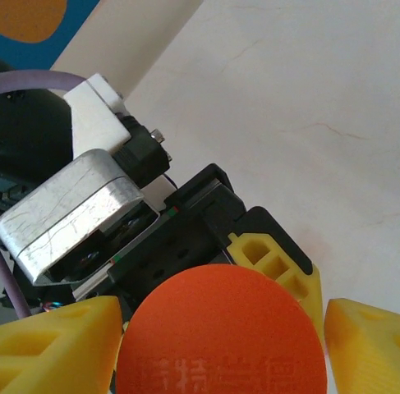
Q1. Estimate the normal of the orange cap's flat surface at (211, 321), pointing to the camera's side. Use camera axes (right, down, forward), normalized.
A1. x=-0.10, y=-0.35, z=-0.93

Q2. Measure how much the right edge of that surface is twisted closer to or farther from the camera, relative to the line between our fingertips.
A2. 3° closer

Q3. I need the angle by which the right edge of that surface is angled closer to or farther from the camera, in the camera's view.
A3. 4° closer

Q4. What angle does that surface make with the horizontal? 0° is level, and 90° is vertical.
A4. 27°

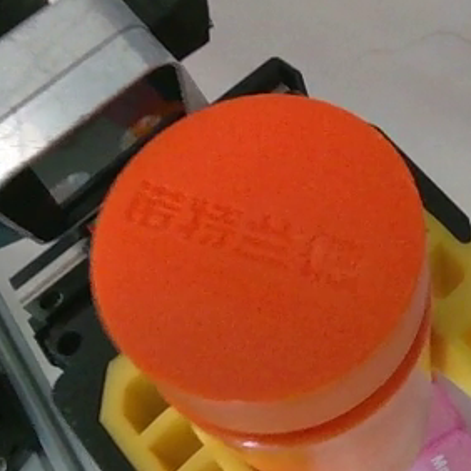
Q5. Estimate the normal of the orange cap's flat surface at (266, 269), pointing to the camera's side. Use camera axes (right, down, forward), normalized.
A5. x=-0.15, y=-0.40, z=-0.90

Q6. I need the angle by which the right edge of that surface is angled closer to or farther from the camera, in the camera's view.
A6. 6° closer

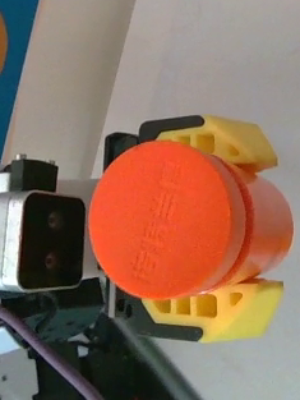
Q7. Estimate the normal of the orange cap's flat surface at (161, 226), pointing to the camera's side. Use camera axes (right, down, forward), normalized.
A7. x=-0.35, y=-0.14, z=-0.92

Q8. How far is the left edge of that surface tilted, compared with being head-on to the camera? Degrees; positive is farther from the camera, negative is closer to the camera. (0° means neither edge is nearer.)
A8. 20

